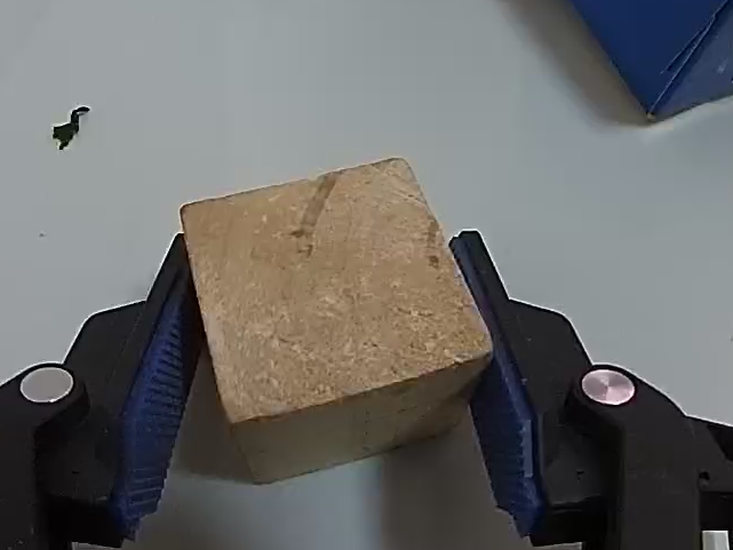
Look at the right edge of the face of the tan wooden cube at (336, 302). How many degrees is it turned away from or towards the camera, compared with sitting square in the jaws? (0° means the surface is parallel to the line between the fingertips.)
0°.
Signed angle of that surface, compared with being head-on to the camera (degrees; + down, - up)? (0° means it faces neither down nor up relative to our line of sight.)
-28
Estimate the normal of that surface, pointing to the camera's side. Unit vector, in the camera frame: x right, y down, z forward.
(0.05, -0.50, -0.87)
